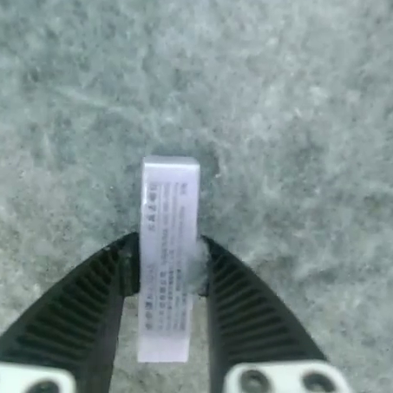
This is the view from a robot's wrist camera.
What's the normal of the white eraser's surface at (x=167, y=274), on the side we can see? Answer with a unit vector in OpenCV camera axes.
[0.02, 0.34, -0.94]
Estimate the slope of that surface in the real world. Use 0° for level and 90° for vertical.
1 deg
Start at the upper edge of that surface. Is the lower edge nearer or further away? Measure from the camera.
further away
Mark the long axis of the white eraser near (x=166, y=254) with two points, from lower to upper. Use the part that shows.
(x=160, y=362) and (x=172, y=156)
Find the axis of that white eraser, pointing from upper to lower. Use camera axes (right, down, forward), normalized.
[-0.07, 0.93, 0.35]
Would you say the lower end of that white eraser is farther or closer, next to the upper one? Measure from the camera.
farther
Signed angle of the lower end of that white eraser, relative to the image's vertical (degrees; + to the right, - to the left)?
-3
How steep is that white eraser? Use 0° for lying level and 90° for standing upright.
0 deg
